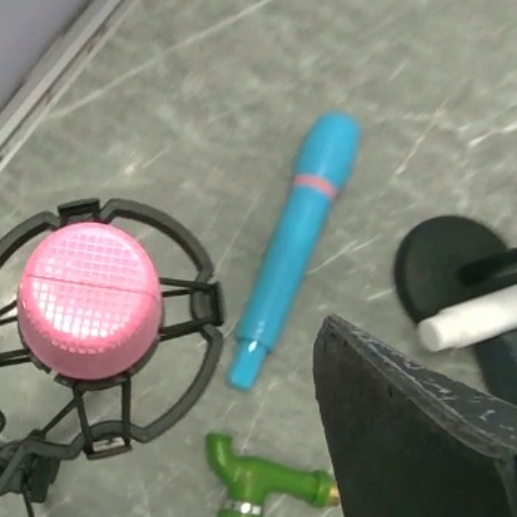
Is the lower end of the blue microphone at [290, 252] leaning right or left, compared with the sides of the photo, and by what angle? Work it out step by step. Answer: Ends: lower [238, 388]; upper [343, 113]
Result: 21° left
